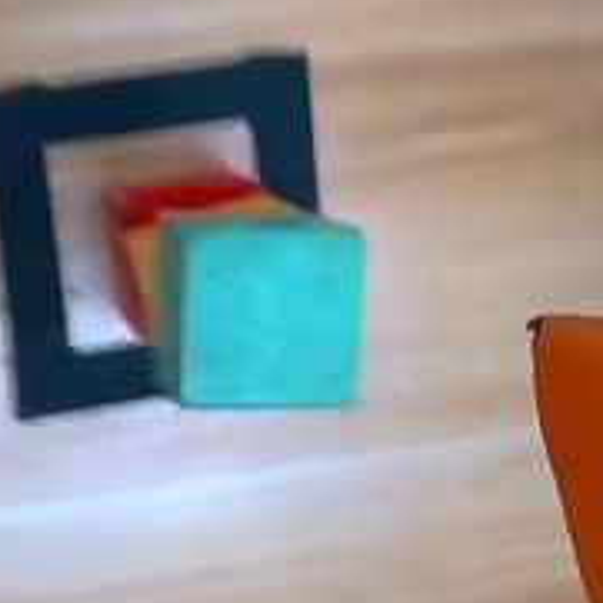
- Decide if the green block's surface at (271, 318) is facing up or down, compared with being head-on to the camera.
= Down.
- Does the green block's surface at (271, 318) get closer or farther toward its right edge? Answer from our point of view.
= Farther.
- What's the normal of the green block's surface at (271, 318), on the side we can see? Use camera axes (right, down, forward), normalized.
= [0.21, 0.29, -0.93]
